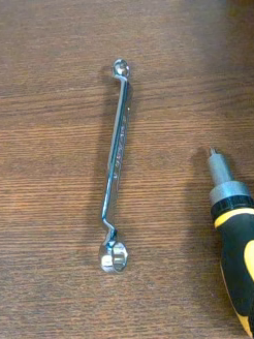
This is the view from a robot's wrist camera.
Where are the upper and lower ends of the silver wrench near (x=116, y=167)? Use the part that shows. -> (x=128, y=59) and (x=104, y=272)
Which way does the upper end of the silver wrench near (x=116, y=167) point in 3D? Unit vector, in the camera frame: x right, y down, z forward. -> [0.08, -0.86, 0.51]
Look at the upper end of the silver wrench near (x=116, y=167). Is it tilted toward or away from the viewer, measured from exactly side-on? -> Away
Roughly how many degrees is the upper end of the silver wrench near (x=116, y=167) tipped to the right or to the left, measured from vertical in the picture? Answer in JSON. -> {"direction": "right", "degrees": 6}
